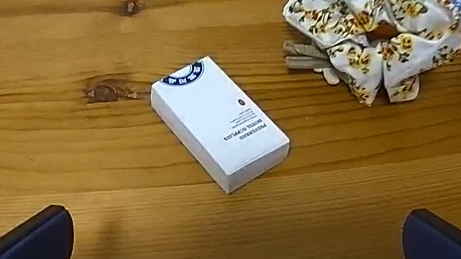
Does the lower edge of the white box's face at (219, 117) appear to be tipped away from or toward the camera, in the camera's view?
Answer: toward
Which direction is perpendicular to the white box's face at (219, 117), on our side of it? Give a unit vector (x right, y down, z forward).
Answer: x=0.01, y=-0.62, z=-0.78
